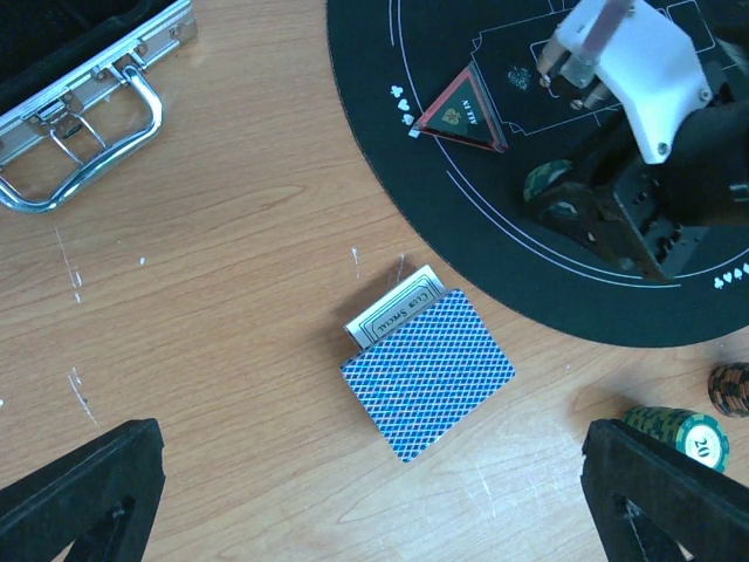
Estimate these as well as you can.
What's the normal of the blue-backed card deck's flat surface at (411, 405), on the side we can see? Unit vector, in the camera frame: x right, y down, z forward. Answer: x=0.19, y=-0.13, z=-0.97
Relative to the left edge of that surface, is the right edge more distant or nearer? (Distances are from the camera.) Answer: More distant.
